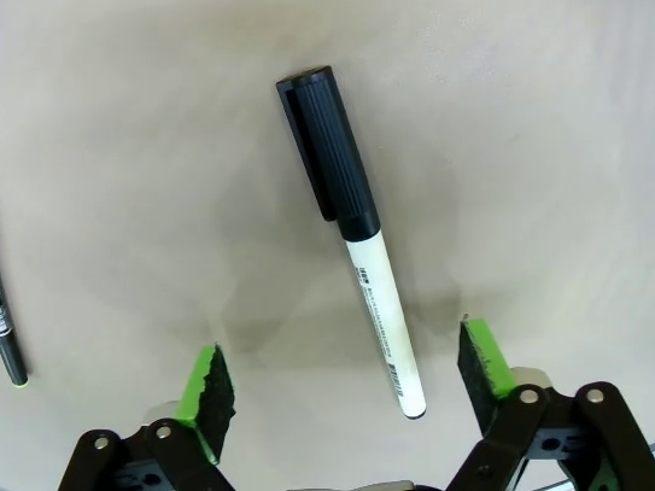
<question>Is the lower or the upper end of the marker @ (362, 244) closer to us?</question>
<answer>the upper end</answer>
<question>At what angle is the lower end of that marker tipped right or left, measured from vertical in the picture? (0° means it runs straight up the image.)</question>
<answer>19 deg right</answer>
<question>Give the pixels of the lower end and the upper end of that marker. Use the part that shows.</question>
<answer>(420, 416) and (300, 72)</answer>
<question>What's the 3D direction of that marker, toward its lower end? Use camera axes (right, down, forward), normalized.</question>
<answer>(0.32, 0.81, 0.49)</answer>
